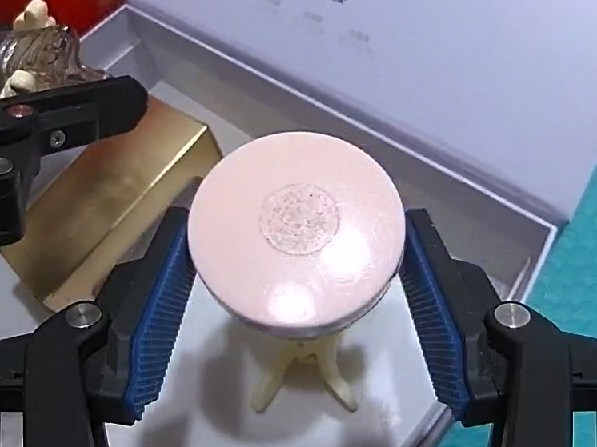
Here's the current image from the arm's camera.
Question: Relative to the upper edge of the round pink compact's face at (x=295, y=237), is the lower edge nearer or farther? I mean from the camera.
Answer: nearer

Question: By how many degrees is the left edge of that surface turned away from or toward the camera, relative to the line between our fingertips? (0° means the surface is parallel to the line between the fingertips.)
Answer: away by 2 degrees

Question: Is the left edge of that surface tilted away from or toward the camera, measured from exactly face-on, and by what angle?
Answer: away by 3 degrees

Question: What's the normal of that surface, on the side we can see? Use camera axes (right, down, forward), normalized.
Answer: x=-0.04, y=-0.35, z=-0.94

